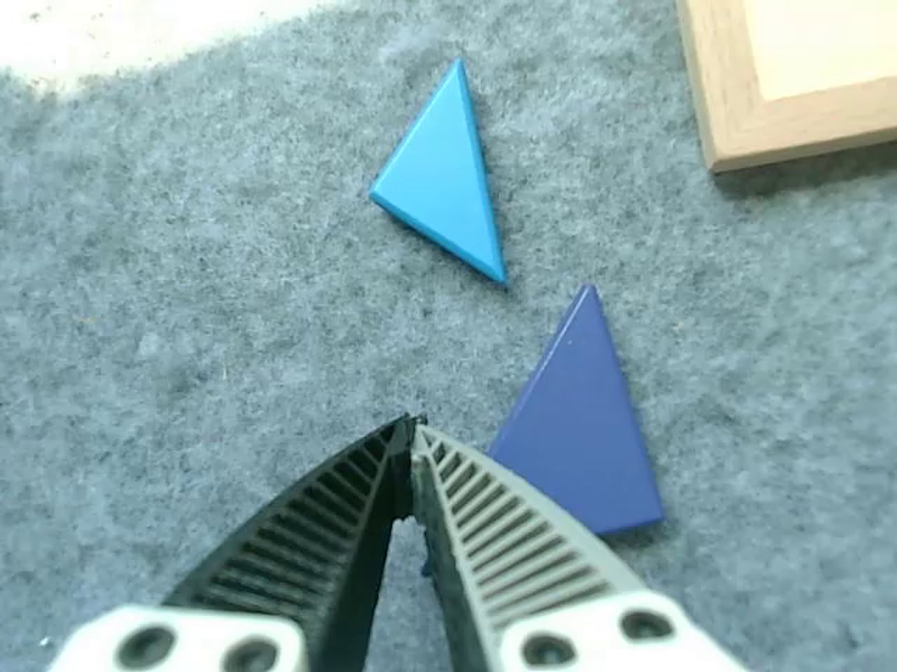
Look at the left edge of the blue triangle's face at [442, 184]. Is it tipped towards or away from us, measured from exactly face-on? Away
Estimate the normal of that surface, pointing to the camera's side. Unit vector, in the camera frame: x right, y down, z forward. x=-0.19, y=-0.07, z=-0.98
